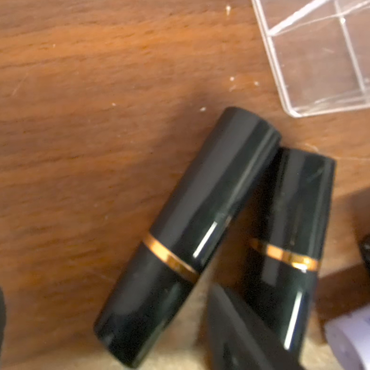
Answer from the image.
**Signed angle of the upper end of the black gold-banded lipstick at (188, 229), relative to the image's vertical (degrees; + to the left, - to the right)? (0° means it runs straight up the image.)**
-33

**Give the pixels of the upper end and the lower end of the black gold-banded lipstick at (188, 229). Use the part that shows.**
(260, 117) and (110, 352)

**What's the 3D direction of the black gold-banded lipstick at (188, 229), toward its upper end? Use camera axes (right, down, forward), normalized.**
x=0.57, y=-0.82, z=0.07

